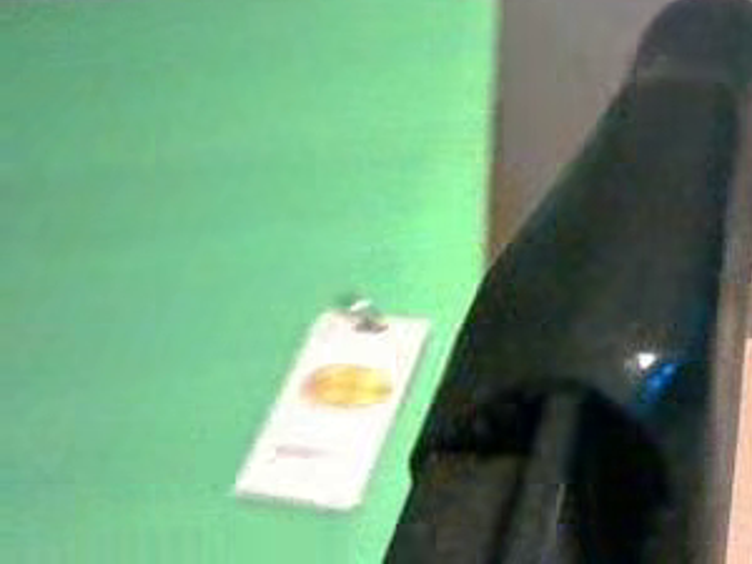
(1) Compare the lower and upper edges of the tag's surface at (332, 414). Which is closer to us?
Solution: The lower edge
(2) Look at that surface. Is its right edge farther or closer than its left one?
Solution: Closer
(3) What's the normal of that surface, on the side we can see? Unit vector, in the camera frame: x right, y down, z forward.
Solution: [-0.23, -0.59, -0.77]
